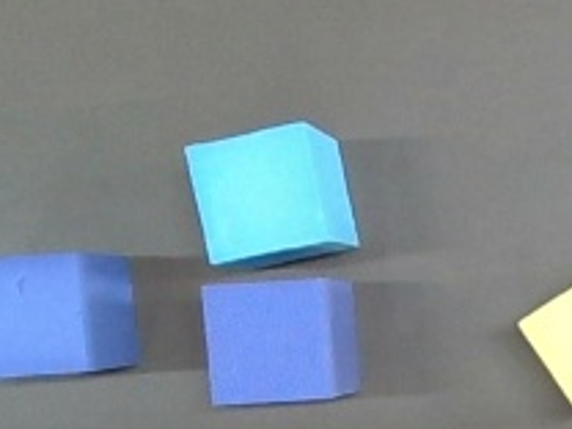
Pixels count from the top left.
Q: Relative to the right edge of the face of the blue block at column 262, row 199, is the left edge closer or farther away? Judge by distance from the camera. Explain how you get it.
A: Normal (right, down, forward): (-0.33, -0.07, -0.94)
Result: farther away
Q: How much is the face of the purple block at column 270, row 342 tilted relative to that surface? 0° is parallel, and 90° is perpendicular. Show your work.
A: Normal (right, down, forward): (-0.32, -0.10, -0.94)
Other normal: (-0.33, -0.07, -0.94)
Result: 2 deg
